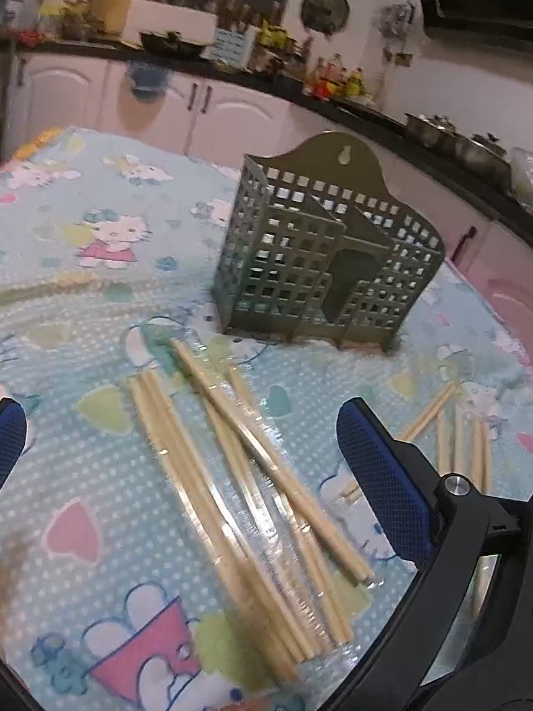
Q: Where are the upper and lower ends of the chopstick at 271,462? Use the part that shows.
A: 174,337 and 368,581
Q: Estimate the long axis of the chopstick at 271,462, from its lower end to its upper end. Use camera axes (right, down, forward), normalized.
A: [-0.63, -0.68, 0.39]
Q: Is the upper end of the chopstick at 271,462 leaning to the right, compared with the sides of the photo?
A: no
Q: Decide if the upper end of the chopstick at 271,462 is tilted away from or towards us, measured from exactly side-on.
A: away
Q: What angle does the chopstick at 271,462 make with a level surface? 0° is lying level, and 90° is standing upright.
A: 0°
